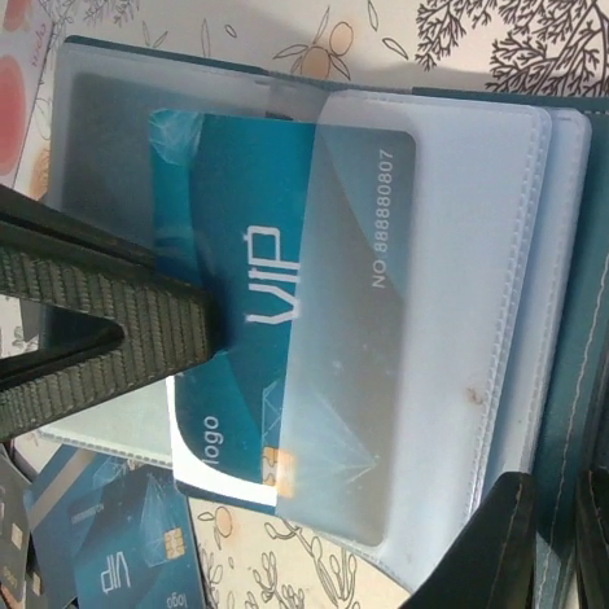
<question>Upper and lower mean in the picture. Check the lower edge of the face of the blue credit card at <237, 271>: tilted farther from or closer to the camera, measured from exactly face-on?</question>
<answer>farther</answer>
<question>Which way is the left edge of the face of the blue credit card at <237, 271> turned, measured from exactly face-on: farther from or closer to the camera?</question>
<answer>farther</answer>
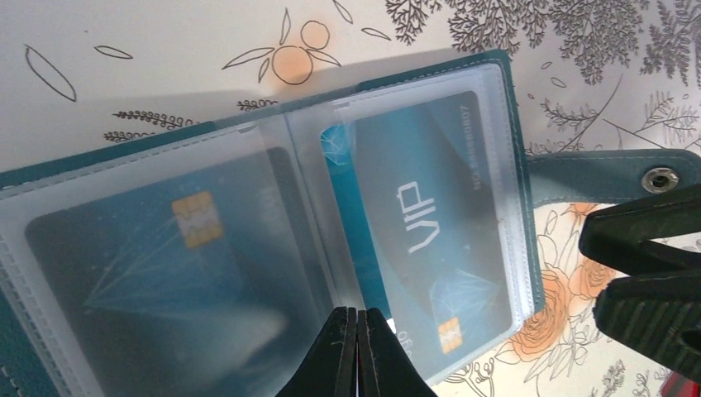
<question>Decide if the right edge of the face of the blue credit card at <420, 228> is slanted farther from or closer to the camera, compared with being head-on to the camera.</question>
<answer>farther</answer>
